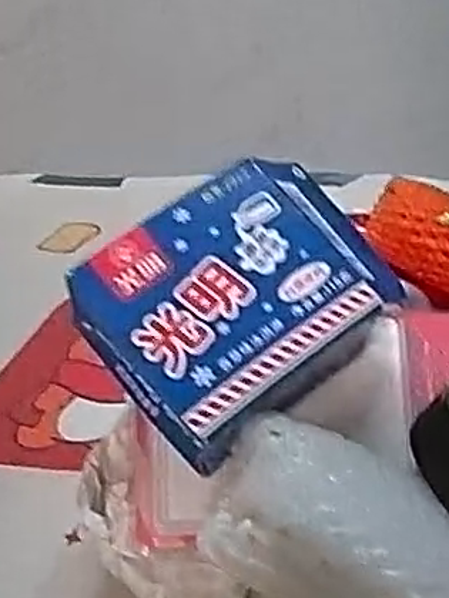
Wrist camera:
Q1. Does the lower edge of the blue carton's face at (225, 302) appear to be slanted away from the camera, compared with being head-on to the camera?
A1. no

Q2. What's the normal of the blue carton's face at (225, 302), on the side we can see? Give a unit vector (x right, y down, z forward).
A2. (0.06, -0.45, -0.89)

